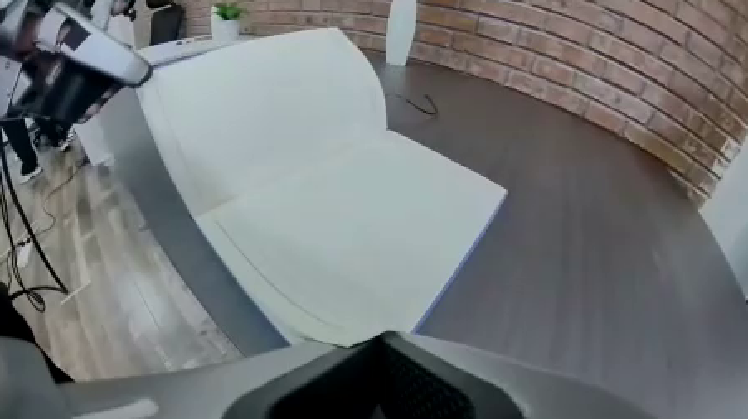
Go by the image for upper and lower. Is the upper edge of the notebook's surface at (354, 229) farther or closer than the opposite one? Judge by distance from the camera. Farther
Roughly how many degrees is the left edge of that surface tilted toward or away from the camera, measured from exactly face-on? Toward the camera by 3°
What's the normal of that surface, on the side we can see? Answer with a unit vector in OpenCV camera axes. x=0.10, y=-0.73, z=-0.68
